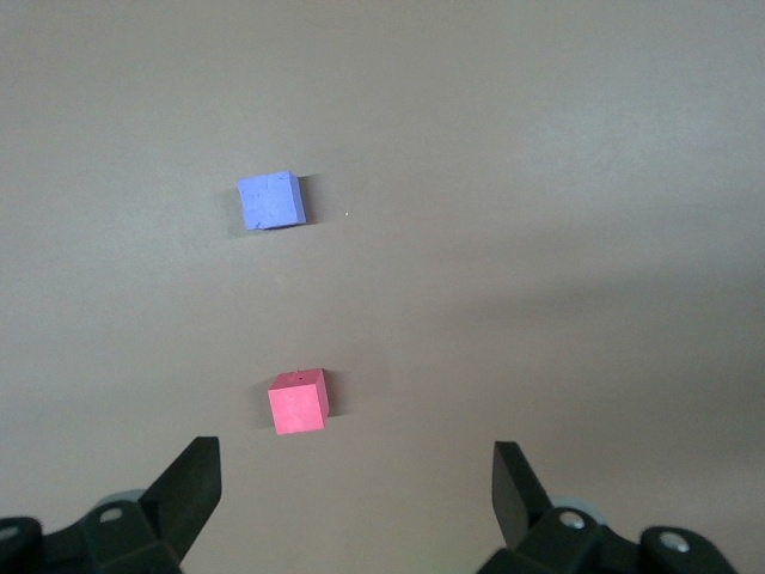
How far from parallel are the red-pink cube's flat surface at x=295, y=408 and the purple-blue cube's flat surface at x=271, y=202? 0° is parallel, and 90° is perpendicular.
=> 0°
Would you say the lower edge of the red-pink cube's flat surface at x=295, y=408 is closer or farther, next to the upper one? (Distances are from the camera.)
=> Farther
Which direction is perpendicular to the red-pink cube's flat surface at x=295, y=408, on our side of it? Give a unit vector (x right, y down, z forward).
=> x=-0.01, y=0.12, z=-0.99
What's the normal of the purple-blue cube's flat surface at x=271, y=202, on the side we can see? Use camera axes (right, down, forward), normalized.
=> x=0.00, y=0.12, z=-0.99
